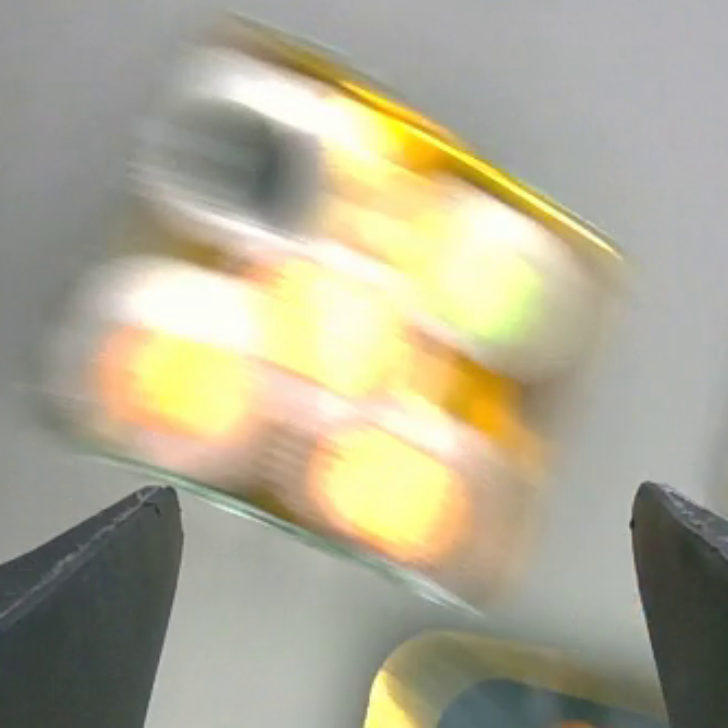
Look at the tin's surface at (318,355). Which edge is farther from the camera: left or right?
right
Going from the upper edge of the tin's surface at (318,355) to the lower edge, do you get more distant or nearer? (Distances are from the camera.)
nearer
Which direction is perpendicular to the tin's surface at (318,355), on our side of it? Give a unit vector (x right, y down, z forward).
(0.42, -0.13, -0.90)
